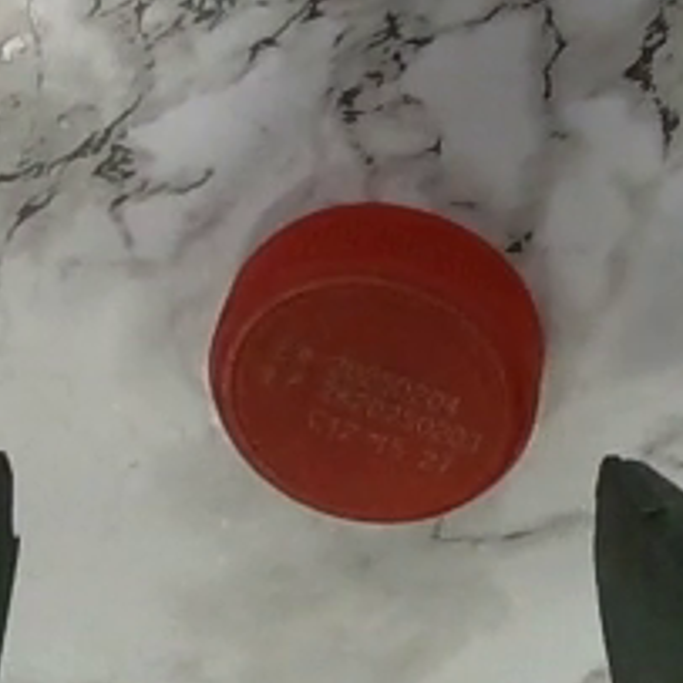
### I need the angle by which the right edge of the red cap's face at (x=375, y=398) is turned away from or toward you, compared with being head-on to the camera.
9° toward.

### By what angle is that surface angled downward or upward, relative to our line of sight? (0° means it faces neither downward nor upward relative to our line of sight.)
34° down.

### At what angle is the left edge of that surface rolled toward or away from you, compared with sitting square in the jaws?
8° away.

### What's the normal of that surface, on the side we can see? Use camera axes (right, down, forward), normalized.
[-0.15, 0.53, -0.84]

